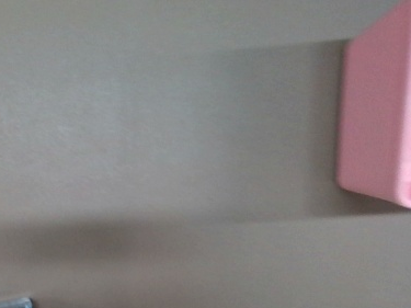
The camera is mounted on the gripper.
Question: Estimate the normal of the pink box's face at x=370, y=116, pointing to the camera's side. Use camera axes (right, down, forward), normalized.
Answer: x=-0.99, y=0.02, z=-0.13

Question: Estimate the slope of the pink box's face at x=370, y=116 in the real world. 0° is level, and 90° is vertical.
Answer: 83°

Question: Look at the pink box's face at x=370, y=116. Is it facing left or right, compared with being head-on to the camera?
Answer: left

